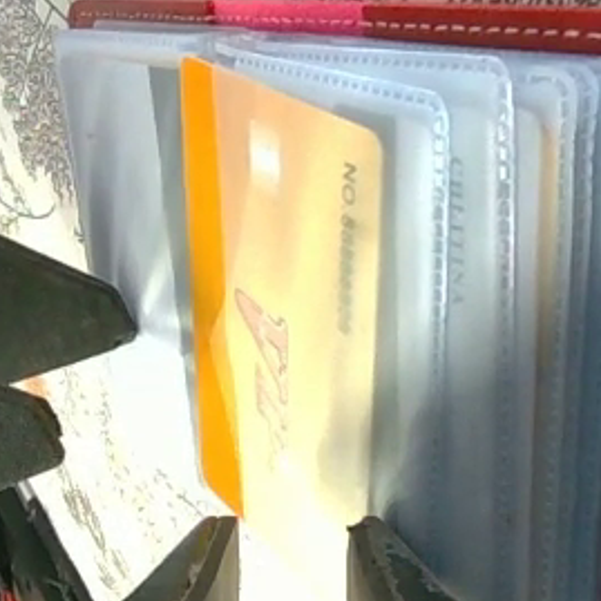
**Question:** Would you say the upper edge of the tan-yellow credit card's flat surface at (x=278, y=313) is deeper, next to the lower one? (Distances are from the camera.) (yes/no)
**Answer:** No.

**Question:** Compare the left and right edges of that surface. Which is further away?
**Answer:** The left edge.

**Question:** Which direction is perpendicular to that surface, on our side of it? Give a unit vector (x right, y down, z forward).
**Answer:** [-0.80, 0.25, -0.55]

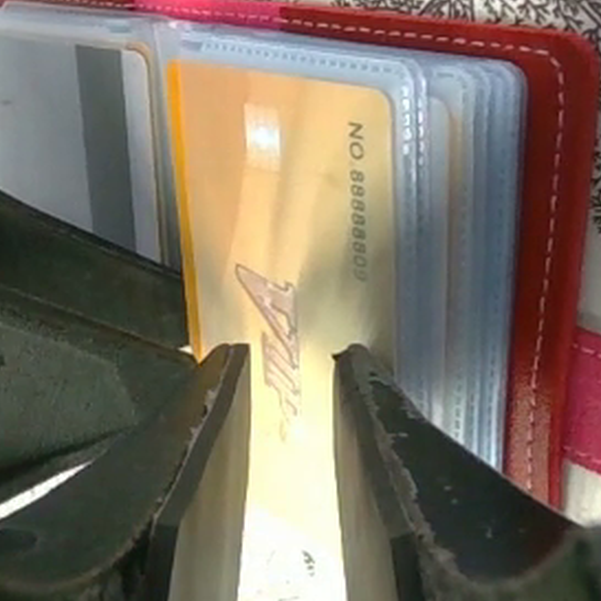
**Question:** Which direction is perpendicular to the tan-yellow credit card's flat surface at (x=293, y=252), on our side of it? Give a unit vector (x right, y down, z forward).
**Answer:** [-0.70, 0.35, -0.63]

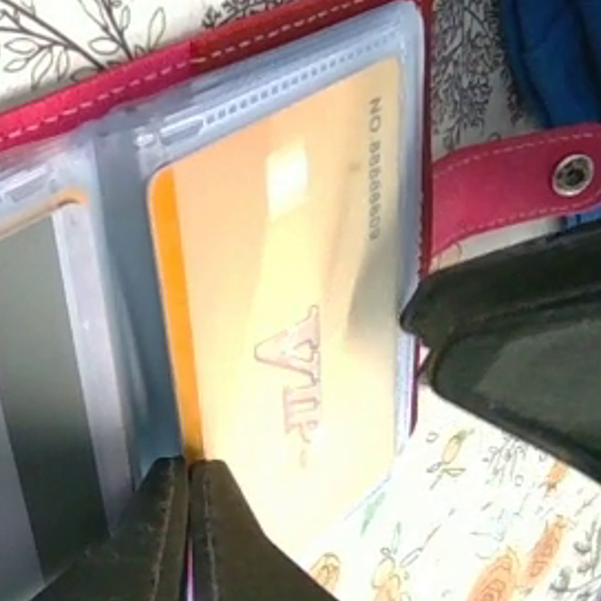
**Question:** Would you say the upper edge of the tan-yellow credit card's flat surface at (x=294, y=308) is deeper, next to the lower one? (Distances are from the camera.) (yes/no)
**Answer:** No.

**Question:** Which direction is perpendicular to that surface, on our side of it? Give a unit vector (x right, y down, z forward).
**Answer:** [0.80, 0.28, -0.53]

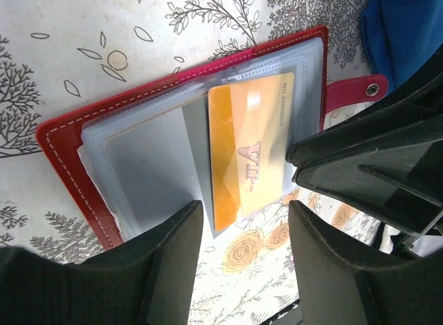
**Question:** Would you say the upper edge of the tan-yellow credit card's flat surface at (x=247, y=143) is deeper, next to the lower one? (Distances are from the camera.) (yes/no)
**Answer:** No.

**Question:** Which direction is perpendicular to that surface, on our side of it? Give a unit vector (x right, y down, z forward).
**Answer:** [0.57, 0.41, -0.71]

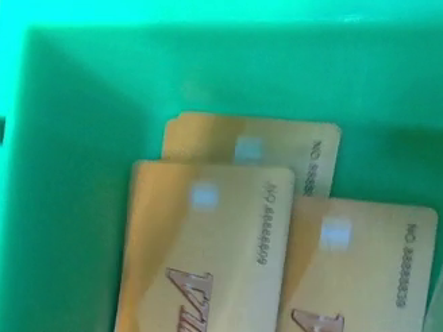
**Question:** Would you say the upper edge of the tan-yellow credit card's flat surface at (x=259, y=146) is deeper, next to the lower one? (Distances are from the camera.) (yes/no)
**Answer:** Yes.

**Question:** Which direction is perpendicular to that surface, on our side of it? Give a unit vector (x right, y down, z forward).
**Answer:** [-0.21, -0.13, -0.97]

